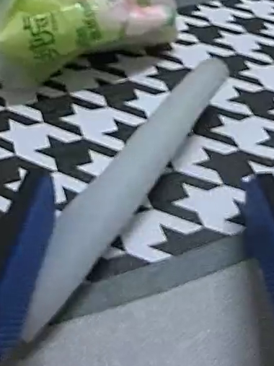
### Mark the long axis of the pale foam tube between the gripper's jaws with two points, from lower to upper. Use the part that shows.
(13, 331) and (216, 57)

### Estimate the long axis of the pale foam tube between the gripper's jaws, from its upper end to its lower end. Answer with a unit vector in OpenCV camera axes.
[-0.51, 0.71, -0.49]

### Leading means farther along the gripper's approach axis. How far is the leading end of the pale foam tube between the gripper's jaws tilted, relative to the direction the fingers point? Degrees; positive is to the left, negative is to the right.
-32

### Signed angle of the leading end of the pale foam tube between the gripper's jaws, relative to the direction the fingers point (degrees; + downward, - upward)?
-25

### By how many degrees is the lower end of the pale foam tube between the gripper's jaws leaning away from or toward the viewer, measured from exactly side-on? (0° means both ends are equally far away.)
Toward by 31°

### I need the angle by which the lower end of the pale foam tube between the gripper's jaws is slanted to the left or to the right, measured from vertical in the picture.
Left by 37°

